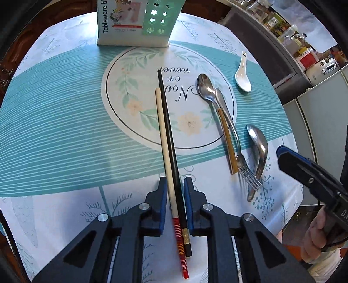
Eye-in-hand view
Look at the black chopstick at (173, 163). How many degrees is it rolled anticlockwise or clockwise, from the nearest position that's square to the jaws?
anticlockwise by 10°
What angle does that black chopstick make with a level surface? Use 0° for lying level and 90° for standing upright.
1°
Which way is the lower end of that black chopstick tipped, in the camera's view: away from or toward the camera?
toward the camera
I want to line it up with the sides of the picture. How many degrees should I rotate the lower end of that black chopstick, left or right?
turn it left by 9°
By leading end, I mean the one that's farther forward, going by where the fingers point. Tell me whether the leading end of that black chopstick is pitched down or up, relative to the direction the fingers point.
up
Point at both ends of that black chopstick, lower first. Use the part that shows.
(189, 256) and (159, 68)
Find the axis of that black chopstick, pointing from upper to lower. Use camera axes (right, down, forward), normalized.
x=0.16, y=0.95, z=-0.26
